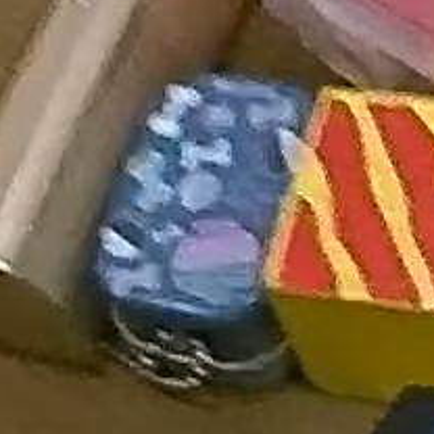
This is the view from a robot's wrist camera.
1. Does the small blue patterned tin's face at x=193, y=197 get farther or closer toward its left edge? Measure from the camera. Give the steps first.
Normal (right, down, forward): [-0.40, -0.48, -0.78]
Result: farther
